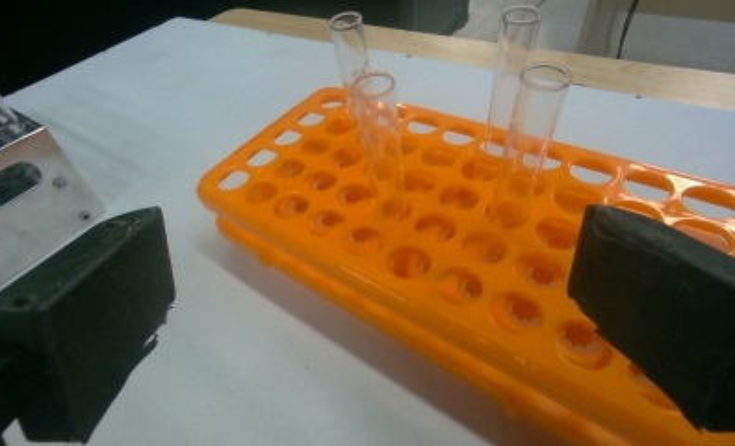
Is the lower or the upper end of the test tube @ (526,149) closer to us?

Upper

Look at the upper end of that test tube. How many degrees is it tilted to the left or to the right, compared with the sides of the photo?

17° right

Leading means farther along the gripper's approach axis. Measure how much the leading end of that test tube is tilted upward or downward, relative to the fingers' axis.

55° down

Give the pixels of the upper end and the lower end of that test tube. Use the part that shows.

(553,64) and (502,226)

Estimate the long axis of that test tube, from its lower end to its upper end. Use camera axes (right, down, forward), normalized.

[-0.07, -0.60, -0.79]

